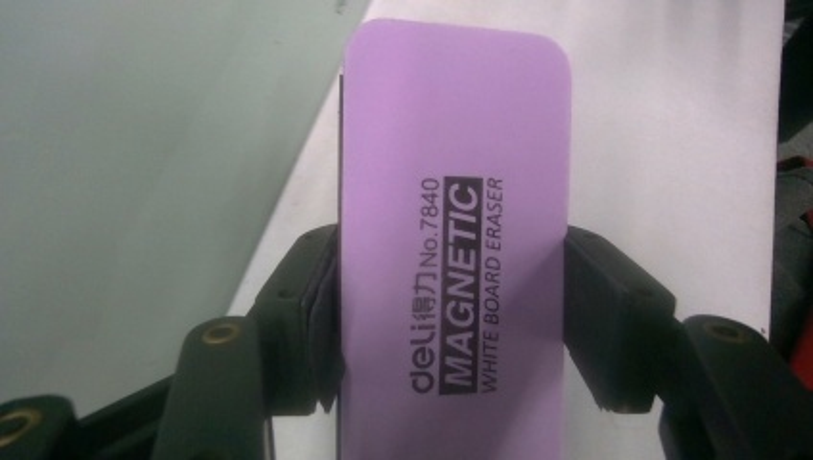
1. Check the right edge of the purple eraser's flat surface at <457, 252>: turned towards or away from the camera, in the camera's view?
away from the camera
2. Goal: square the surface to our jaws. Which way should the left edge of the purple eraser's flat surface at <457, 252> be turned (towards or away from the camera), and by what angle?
turn it 10 degrees away from the camera
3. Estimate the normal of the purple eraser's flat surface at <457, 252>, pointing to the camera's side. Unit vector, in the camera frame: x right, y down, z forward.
(0.17, -0.02, -0.98)
